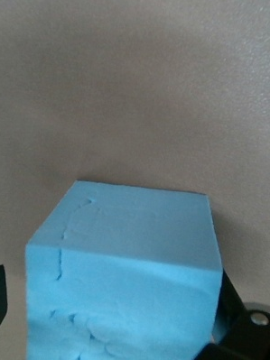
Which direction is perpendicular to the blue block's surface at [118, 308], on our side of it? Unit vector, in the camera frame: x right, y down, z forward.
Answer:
x=-0.09, y=0.30, z=-0.95
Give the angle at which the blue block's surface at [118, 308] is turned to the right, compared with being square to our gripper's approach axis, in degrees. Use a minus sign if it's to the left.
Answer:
-7
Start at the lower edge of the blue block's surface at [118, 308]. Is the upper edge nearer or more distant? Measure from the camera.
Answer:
nearer
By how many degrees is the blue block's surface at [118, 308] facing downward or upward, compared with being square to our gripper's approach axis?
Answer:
5 degrees down
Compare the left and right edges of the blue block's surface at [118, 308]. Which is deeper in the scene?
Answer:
left
